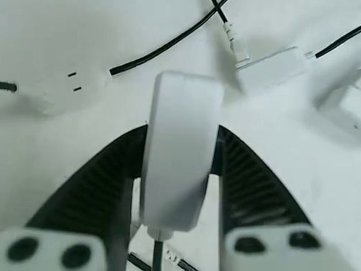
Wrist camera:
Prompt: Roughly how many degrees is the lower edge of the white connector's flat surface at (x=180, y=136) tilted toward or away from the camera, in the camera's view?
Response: 11 degrees away

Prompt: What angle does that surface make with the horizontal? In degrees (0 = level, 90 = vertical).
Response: 11 degrees

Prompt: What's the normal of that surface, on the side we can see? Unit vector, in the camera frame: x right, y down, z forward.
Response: x=-0.02, y=0.18, z=-0.98

